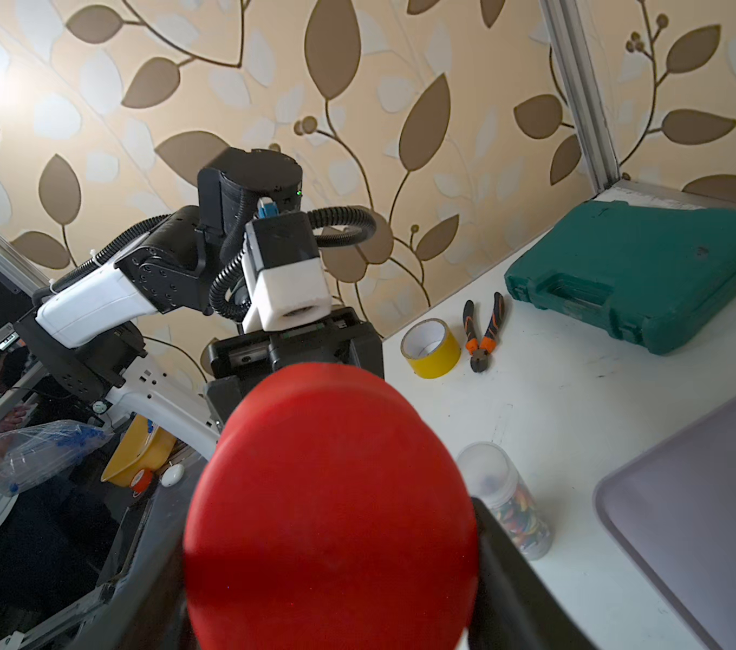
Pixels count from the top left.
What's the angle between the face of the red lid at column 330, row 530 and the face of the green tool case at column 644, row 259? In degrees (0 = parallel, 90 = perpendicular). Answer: 65°
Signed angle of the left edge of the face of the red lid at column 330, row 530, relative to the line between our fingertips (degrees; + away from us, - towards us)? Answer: -3
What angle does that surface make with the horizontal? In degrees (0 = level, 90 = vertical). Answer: 67°
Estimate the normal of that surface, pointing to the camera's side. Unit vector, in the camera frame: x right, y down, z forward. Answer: (0.17, 0.00, -0.98)
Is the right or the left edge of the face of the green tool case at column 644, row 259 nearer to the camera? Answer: the right edge
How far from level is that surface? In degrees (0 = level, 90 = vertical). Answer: 2°
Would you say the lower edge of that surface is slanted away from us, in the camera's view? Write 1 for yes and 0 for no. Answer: 0
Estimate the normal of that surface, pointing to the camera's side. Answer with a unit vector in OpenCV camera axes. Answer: (-0.54, -0.66, -0.52)
